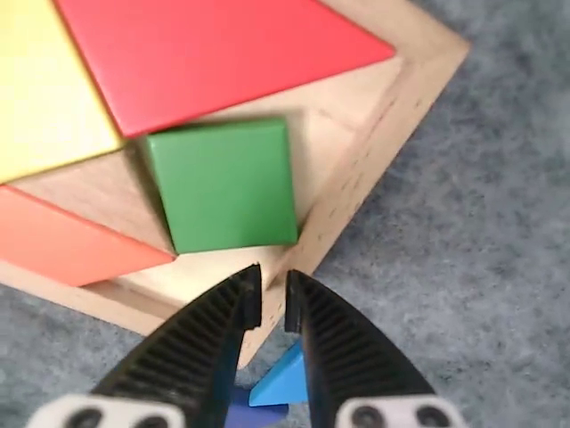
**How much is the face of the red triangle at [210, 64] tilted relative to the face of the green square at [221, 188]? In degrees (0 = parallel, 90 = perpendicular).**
3°.

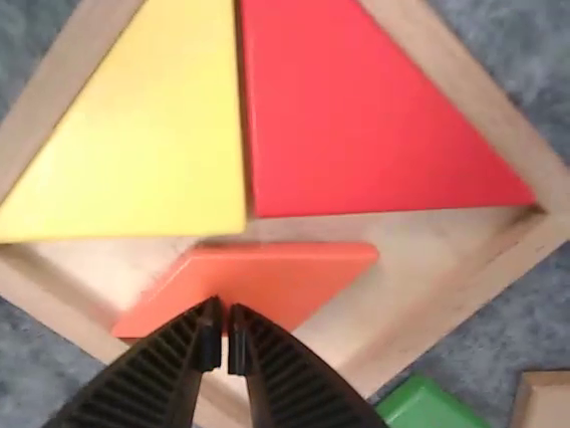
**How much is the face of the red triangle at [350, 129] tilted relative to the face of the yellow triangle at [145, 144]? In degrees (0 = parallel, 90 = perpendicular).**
2°.

